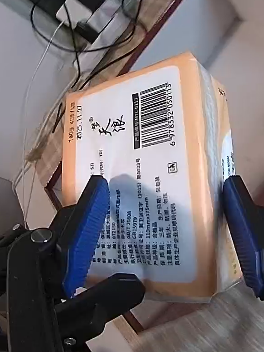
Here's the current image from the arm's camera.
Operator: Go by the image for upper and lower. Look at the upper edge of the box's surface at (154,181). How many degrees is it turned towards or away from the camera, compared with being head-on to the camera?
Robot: 6° away
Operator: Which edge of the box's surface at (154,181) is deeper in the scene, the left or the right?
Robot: left
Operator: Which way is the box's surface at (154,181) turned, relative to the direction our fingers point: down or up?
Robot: up
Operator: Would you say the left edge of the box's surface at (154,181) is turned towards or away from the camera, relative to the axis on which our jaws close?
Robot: away
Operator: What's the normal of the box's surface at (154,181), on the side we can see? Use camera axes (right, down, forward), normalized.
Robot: (-0.59, -0.11, -0.80)
